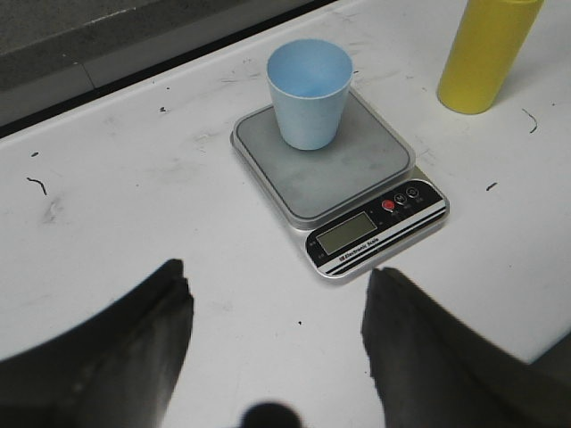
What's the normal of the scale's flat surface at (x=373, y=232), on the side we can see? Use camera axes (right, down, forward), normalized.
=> [0.04, -0.38, -0.92]
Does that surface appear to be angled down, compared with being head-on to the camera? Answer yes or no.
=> No.
